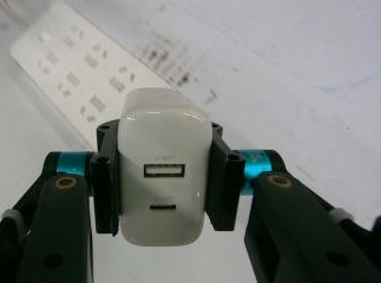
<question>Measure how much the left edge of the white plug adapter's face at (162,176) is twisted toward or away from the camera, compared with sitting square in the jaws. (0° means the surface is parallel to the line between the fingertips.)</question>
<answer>1° away</answer>
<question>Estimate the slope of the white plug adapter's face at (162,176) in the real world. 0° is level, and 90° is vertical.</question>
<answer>36°</answer>
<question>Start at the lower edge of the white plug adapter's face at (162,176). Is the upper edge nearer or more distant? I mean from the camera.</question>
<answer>Nearer</answer>
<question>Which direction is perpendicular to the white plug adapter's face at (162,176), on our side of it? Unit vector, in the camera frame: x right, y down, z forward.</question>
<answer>(0.21, 0.26, -0.94)</answer>
